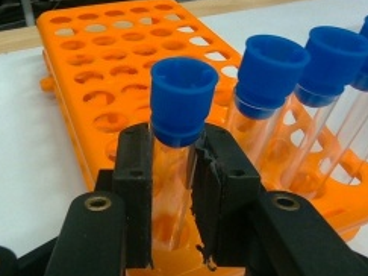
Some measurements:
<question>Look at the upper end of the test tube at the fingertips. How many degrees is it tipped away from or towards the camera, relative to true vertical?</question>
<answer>3° away</answer>
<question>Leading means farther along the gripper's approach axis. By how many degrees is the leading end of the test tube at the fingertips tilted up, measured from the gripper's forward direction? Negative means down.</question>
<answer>-67</answer>
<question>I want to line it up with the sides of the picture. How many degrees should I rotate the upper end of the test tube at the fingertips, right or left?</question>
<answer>Turn it 5° left</answer>
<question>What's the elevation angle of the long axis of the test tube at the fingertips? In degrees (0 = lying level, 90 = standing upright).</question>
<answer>86°</answer>
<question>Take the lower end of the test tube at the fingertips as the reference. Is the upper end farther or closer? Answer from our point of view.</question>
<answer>Closer</answer>
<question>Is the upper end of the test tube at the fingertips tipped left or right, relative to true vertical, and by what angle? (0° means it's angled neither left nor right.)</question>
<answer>2° left</answer>
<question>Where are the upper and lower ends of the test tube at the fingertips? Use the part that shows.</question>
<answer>(183, 57) and (165, 249)</answer>
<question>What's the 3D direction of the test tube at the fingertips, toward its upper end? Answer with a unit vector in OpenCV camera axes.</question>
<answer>[0.09, -0.77, -0.63]</answer>
